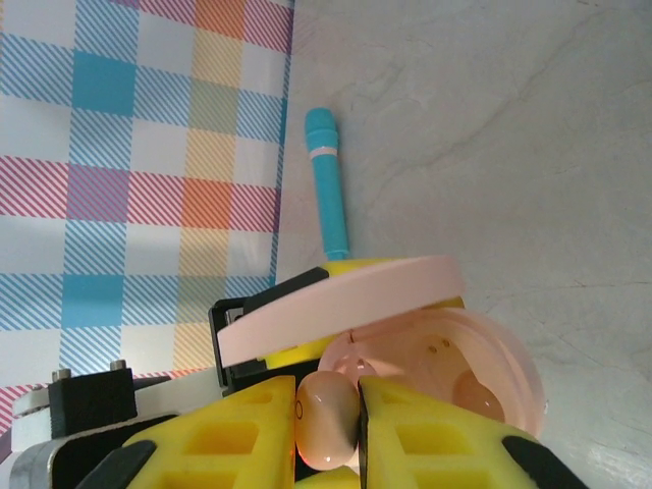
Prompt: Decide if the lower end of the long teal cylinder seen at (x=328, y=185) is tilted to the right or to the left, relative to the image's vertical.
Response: right

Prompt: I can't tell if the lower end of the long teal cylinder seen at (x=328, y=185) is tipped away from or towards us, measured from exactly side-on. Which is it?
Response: towards

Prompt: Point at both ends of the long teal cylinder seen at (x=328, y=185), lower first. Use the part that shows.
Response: (x=339, y=259) and (x=316, y=108)

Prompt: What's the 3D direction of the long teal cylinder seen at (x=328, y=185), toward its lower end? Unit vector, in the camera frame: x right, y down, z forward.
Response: x=0.14, y=0.97, z=-0.19

